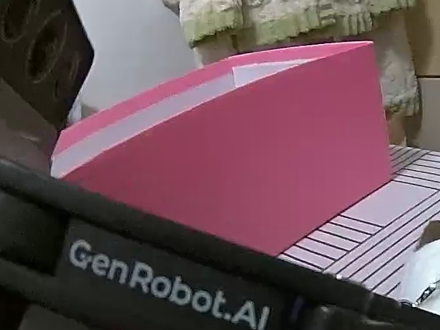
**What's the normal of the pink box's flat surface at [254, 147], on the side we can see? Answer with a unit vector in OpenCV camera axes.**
(0.50, 0.10, -0.86)

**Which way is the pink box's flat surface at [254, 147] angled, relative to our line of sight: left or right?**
right

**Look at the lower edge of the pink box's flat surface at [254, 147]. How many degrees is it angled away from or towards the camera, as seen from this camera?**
5 deg away from the camera

